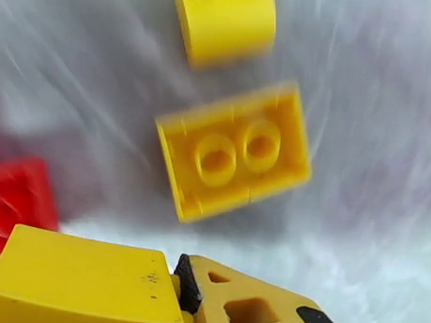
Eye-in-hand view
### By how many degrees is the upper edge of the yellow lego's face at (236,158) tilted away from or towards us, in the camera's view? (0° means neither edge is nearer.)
Towards us by 7 deg.

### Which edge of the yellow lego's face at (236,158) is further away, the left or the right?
The right edge.

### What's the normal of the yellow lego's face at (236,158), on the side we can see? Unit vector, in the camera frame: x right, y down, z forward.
[0.18, 0.13, -0.97]

